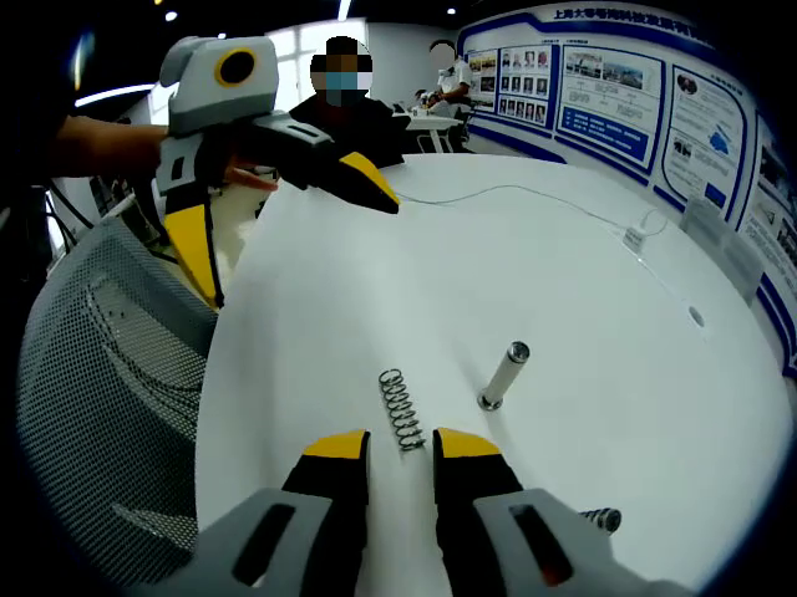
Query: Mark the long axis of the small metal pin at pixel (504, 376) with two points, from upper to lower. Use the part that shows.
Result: (523, 343) and (484, 409)
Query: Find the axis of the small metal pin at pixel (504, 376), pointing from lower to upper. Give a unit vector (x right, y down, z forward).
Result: [-0.02, -0.73, -0.69]
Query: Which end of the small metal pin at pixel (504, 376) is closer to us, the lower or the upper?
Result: the upper end
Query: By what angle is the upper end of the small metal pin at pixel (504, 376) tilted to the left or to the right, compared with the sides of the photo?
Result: to the right by 31 deg
